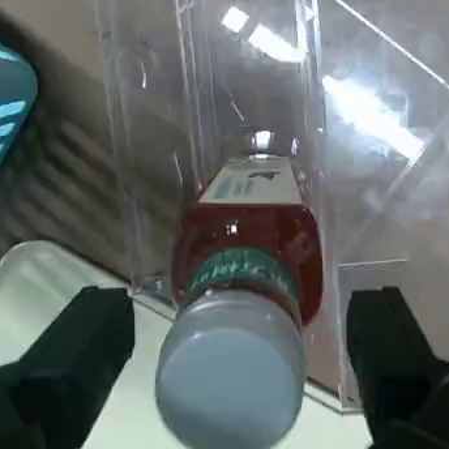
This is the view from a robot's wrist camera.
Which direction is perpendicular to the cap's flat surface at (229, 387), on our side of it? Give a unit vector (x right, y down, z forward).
[-0.12, 0.25, -0.96]

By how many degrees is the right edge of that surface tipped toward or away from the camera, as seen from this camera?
toward the camera by 7 degrees

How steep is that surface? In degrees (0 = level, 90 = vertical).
3 degrees

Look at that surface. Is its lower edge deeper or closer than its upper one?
deeper

